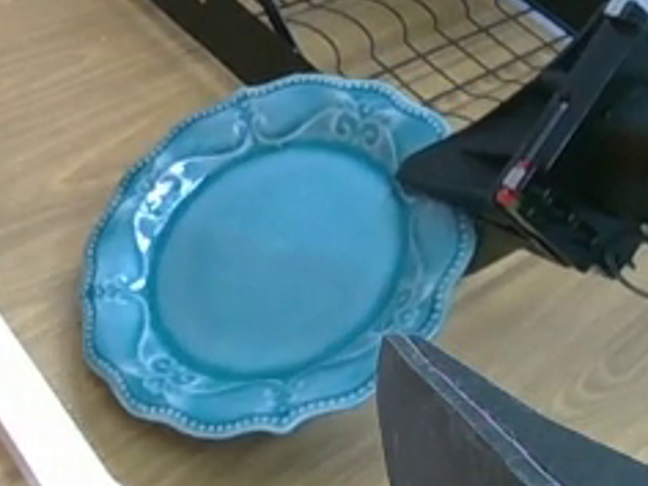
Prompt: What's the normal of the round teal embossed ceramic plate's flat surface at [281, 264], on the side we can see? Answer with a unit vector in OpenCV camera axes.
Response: (-0.29, -0.27, -0.92)

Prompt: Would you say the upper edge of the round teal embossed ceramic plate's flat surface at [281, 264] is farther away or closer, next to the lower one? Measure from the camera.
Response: farther away

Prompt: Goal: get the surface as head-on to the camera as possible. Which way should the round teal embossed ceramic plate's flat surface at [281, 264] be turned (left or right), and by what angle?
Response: turn it right by 20 degrees

